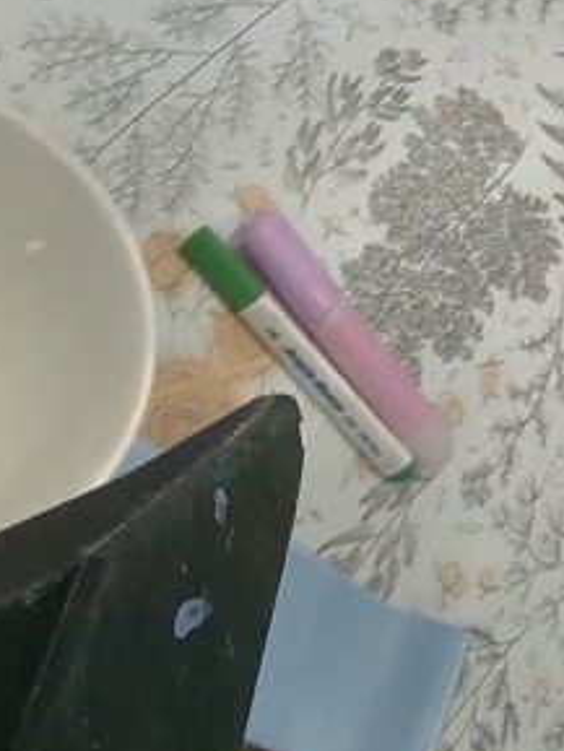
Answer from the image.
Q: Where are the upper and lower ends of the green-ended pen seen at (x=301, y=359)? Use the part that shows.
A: (x=192, y=233) and (x=407, y=481)
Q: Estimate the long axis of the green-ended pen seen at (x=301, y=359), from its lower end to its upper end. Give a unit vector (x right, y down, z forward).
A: (-0.63, -0.72, -0.29)
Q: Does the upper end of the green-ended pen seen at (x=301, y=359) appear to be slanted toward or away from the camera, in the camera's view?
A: toward
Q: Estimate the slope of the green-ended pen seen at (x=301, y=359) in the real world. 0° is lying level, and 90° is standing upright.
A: 0°
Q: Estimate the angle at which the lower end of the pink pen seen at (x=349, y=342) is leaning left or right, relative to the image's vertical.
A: right by 39°
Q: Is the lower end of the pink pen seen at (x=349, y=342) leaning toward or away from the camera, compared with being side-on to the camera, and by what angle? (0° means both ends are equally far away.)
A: away by 20°
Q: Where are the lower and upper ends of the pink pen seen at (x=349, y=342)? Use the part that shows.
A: (x=447, y=463) and (x=249, y=218)
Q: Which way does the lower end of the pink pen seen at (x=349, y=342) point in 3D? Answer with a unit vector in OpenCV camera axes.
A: (0.61, 0.73, 0.32)
